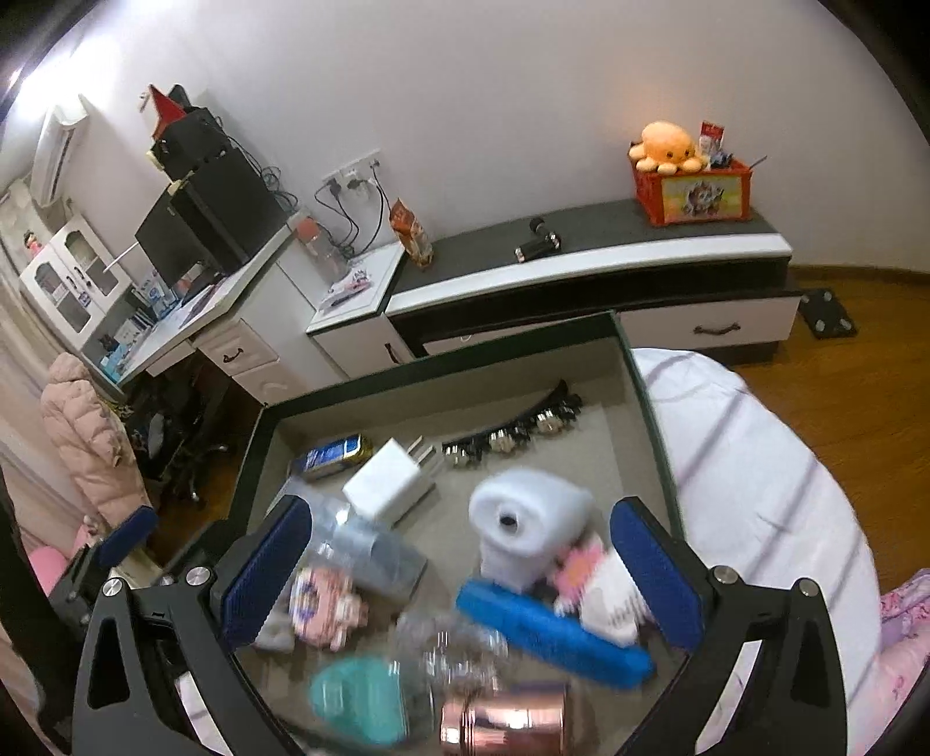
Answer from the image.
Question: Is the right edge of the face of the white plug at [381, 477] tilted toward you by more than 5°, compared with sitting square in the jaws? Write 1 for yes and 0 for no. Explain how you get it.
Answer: Normal (right, down, forward): x=-0.33, y=-0.59, z=-0.74
Line between the fingertips: x=1.00, y=0.00, z=0.02
Result: 1

